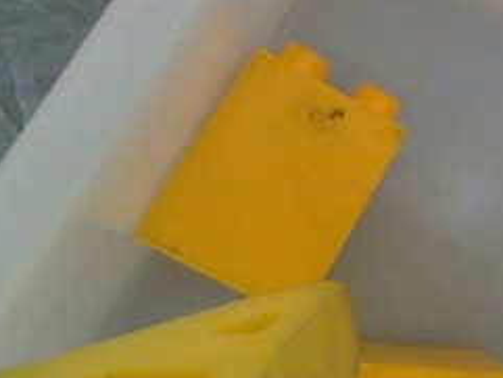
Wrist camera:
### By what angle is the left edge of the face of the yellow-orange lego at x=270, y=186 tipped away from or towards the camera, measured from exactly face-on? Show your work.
Normal (right, down, forward): [-0.07, -0.02, -1.00]
Result: 3° away

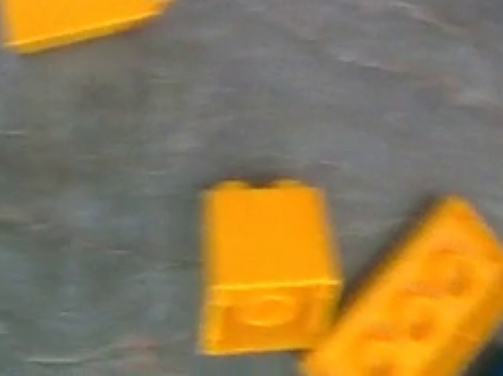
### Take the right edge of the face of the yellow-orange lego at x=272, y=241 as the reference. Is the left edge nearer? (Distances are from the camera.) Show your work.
Normal (right, down, forward): [0.13, -0.62, -0.78]
Result: Yes

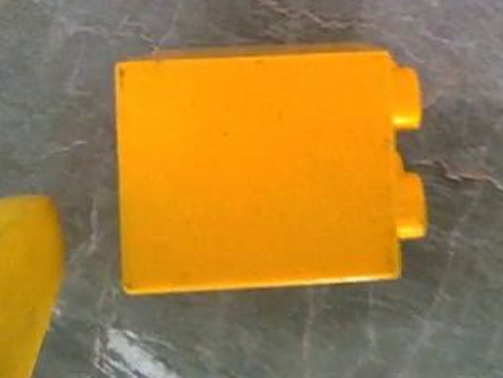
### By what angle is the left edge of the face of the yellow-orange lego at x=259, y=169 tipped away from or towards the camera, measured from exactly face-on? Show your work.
Normal (right, down, forward): [-0.02, 0.23, -0.97]
Result: 1° away

